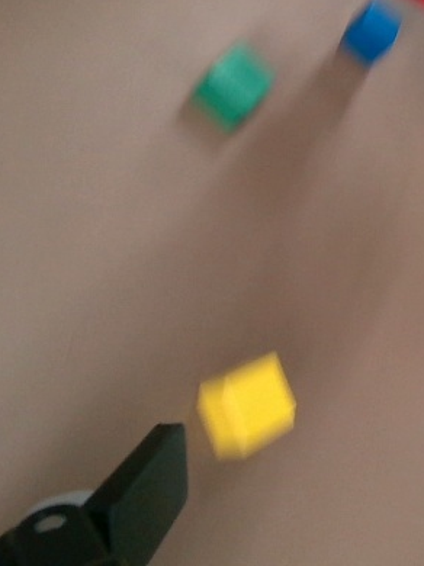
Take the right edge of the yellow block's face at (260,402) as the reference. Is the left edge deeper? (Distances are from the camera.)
No
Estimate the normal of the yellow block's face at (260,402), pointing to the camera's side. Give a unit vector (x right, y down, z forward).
[0.38, -0.26, -0.89]
